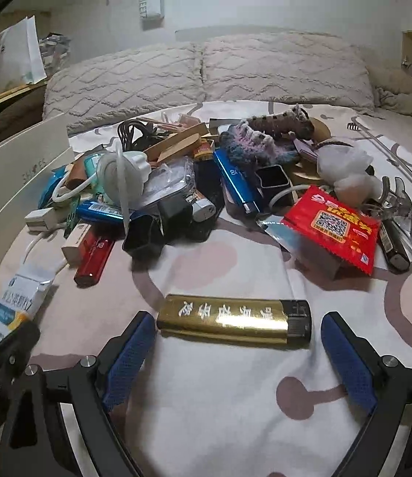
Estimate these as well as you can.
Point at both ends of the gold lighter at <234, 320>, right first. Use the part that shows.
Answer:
<311, 325> and <158, 310>
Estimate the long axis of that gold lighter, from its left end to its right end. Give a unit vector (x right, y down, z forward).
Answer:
x=0.95, y=0.03, z=-0.32
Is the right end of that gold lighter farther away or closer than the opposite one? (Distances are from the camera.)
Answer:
Closer
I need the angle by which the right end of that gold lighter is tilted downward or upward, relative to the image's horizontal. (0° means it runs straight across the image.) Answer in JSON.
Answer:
{"direction": "down", "degrees": 6}
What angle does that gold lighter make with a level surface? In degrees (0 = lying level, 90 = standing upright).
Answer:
2 degrees
